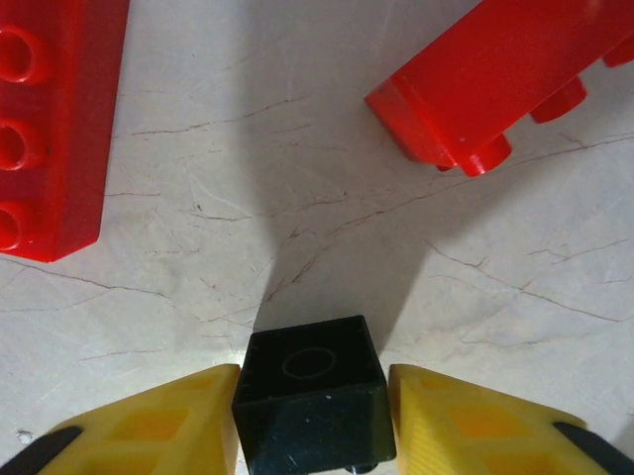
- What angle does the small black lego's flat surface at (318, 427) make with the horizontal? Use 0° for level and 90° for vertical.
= 2°.
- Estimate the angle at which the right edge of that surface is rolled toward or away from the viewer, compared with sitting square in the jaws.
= 1° away from the viewer.
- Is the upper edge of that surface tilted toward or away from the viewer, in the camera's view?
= Toward the viewer.
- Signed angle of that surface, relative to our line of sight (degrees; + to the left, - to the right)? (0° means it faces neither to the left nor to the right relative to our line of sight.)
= -2
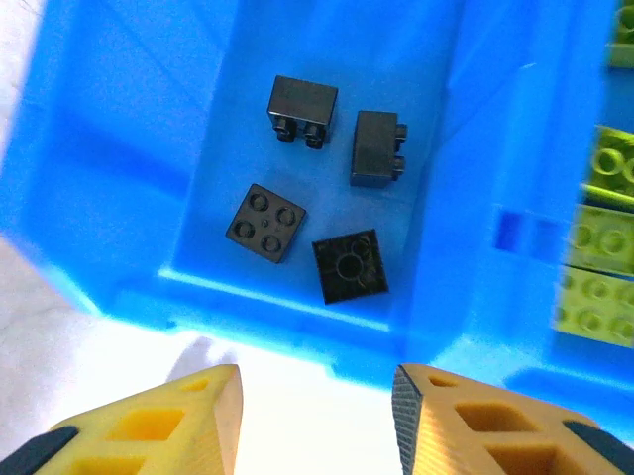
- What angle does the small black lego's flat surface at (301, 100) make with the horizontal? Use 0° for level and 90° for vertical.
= 2°.
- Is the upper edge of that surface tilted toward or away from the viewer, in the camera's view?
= Away from the viewer.
